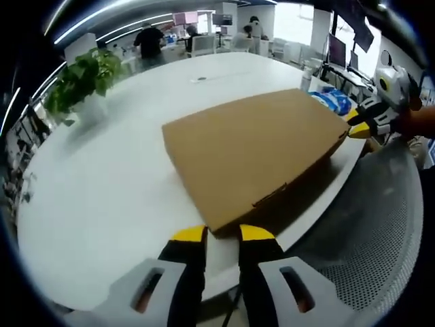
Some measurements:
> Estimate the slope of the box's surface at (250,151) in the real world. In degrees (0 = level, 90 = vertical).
2 deg
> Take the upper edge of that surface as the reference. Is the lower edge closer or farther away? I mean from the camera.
closer
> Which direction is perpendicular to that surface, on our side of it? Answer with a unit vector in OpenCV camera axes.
[-0.04, -0.57, -0.82]
